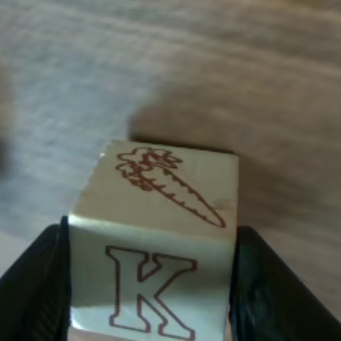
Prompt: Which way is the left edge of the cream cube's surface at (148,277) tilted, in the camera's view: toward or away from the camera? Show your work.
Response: Normal (right, down, forward): [-0.13, 0.53, -0.84]
Result: away from the camera

